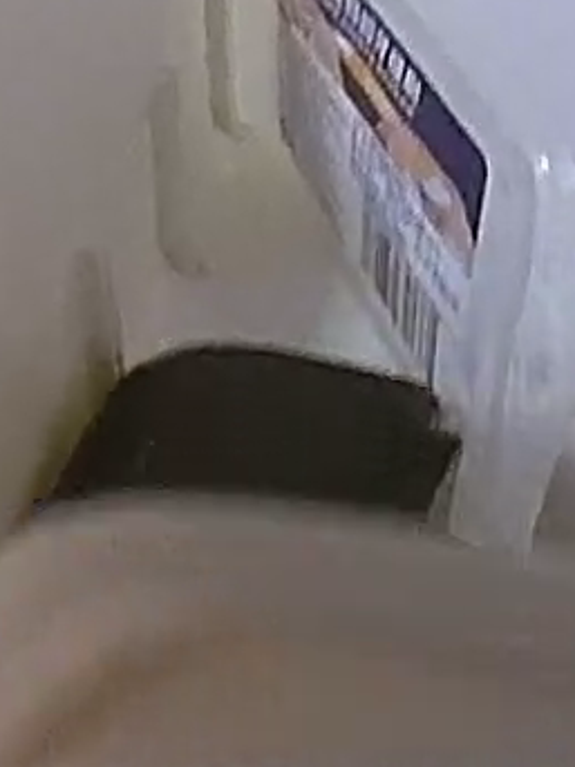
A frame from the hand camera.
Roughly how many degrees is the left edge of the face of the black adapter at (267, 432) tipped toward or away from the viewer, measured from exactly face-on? 3° toward.
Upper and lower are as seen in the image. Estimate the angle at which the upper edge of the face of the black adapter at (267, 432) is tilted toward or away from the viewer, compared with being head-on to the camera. 43° away.
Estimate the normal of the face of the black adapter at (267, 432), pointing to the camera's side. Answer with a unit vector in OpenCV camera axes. x=0.05, y=-0.71, z=-0.70
